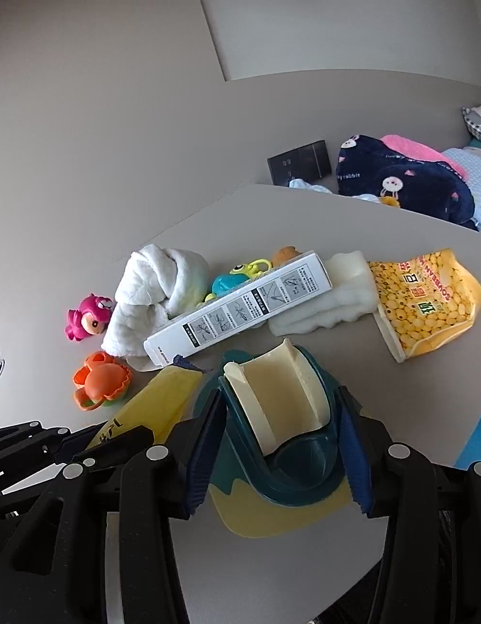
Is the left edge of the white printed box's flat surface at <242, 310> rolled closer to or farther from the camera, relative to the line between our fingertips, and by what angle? 2 degrees farther
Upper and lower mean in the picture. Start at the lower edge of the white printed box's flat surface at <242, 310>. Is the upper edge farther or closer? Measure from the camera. closer
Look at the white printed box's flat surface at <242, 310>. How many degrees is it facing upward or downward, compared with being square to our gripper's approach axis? 5 degrees down
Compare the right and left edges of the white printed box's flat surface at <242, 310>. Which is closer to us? right
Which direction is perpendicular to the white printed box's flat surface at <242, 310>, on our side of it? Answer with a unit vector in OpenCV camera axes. [-0.16, 0.30, -0.94]
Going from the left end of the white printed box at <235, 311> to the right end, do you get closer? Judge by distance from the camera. yes
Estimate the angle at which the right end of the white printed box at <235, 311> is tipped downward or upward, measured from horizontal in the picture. 25 degrees up
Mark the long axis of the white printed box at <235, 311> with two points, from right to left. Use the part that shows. <325, 270> and <147, 354>
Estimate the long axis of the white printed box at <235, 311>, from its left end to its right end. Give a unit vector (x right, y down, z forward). [0.87, -0.41, -0.28]
